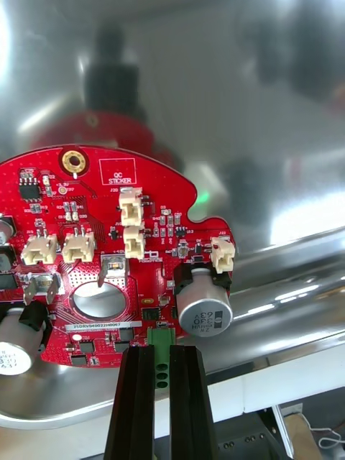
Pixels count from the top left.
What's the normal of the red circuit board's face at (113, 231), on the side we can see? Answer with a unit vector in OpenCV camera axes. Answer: (0.09, 0.47, -0.88)
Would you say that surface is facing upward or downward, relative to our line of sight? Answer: down
